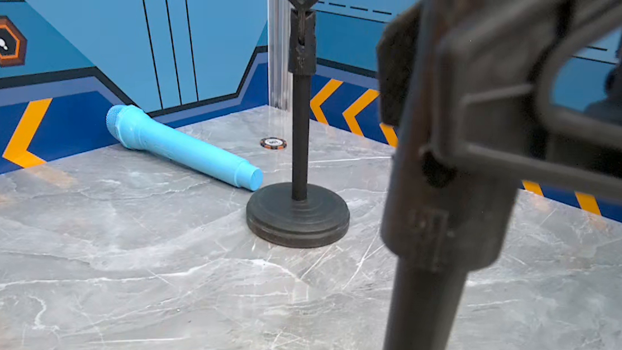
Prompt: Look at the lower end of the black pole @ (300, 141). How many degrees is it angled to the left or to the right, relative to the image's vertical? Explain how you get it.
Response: Ends: lower (299, 200); upper (301, 74)
Result: 1 degree left.

